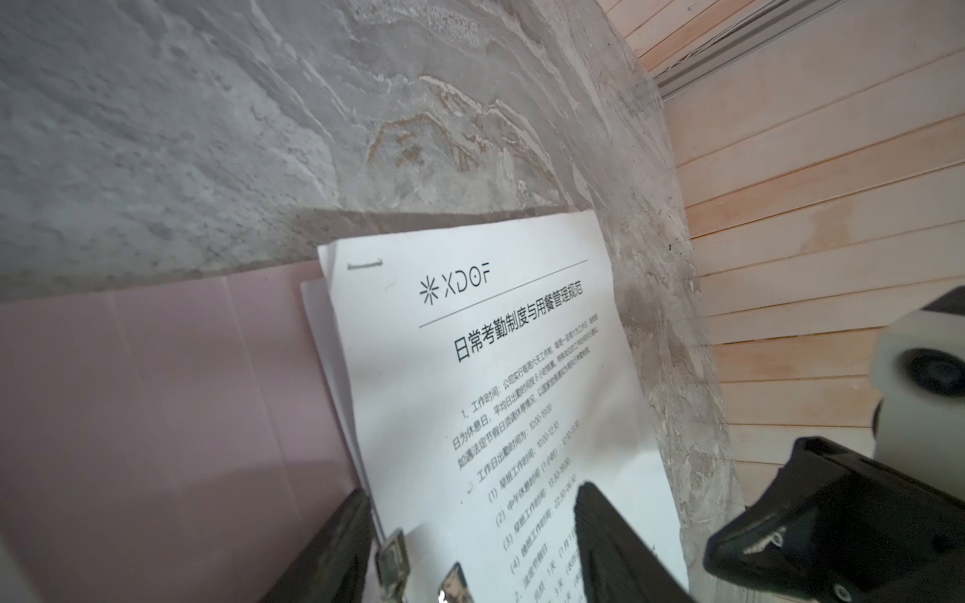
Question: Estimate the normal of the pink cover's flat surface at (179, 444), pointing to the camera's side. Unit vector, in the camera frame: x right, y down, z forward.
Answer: [0.73, -0.19, -0.66]

